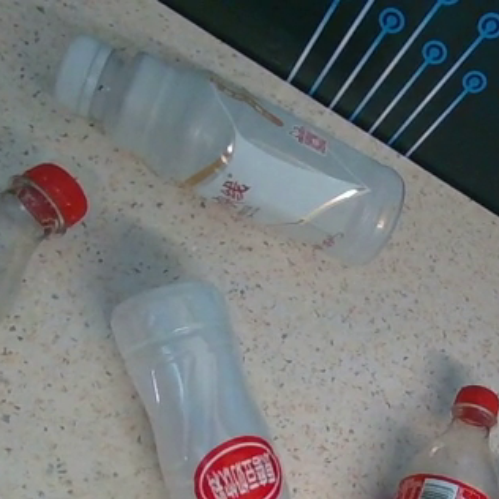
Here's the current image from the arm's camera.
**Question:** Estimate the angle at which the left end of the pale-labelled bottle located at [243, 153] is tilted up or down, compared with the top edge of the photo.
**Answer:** 26° up

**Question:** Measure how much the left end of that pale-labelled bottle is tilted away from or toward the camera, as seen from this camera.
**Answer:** 4° toward

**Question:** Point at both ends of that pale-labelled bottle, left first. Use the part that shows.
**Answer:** [60, 64] and [395, 228]

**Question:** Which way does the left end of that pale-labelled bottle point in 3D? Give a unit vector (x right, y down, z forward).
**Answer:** [-0.92, -0.38, -0.12]

